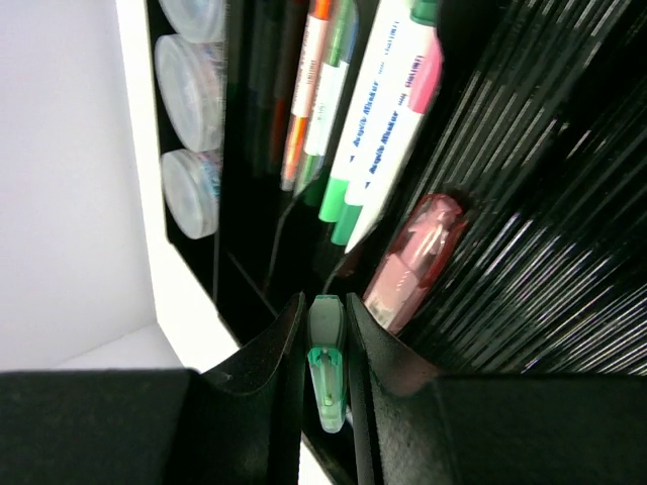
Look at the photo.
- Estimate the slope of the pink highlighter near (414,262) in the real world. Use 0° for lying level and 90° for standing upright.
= 5 degrees.
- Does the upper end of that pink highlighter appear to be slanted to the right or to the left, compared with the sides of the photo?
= Right.
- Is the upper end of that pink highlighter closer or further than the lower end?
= Closer.
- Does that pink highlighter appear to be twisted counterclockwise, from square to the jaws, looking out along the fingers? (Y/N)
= N
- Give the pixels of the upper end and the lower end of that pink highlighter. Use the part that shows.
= (452,198) and (377,324)
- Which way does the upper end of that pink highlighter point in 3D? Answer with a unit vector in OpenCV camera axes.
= x=0.26, y=-0.71, z=-0.65
